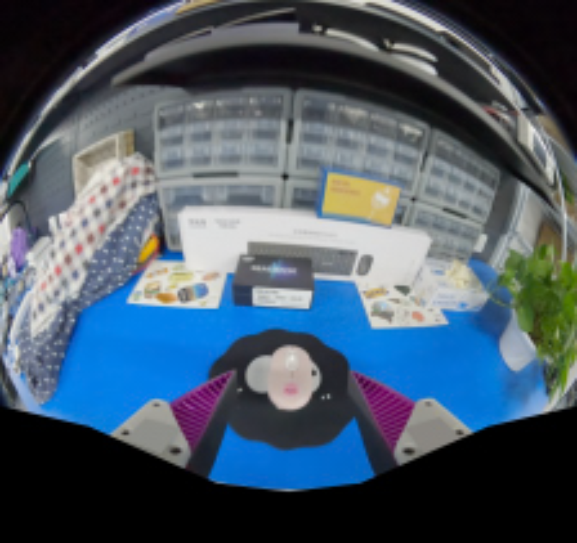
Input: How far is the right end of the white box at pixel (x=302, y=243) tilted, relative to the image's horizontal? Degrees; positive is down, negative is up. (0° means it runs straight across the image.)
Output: 7
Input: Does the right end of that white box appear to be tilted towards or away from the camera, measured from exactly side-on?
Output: Away
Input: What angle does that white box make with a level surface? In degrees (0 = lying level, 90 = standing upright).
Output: 3°
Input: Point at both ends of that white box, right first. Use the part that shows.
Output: (x=426, y=264) and (x=177, y=232)
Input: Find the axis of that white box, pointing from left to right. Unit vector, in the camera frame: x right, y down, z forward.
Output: [0.99, 0.11, 0.07]
